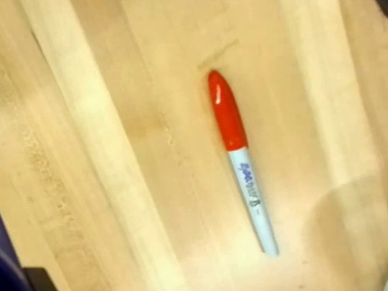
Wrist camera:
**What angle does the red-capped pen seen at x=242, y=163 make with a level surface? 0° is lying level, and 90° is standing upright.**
1°.

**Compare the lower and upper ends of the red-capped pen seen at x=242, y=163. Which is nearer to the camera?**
Upper.

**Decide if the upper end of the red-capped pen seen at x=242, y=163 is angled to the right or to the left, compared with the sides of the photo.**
Left.

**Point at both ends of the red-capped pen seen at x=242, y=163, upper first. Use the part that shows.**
x=214, y=70 and x=270, y=257

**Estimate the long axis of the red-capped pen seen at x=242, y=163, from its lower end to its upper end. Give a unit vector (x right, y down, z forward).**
(-0.30, -0.89, -0.34)

